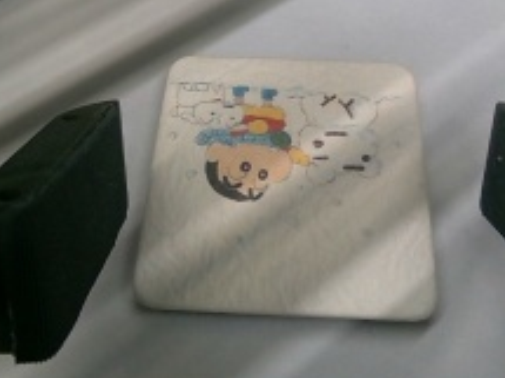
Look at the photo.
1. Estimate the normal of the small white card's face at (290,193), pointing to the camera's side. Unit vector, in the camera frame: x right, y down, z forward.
[-0.04, -0.33, -0.94]
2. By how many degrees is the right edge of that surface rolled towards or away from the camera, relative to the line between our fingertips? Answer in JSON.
{"direction": "none", "degrees": 0}
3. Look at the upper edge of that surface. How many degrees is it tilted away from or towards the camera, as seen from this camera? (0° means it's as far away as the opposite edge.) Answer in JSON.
{"direction": "away", "degrees": 19}
